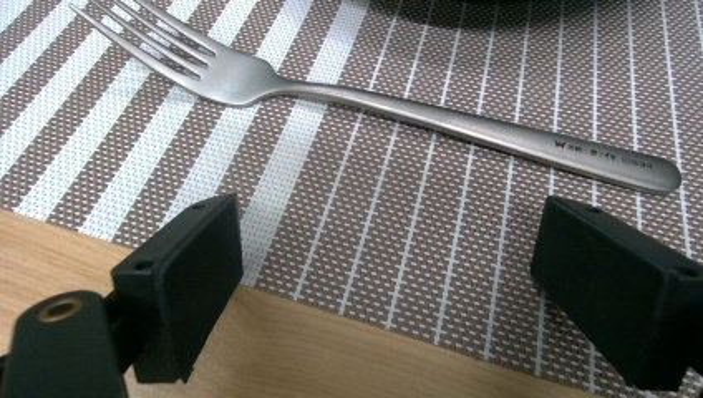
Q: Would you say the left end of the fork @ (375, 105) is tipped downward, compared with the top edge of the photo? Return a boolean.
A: false
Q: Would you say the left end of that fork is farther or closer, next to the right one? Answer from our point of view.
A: farther
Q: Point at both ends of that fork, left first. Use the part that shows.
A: (71, 31) and (681, 180)
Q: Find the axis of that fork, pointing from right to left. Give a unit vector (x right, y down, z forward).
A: [-0.95, -0.27, 0.15]
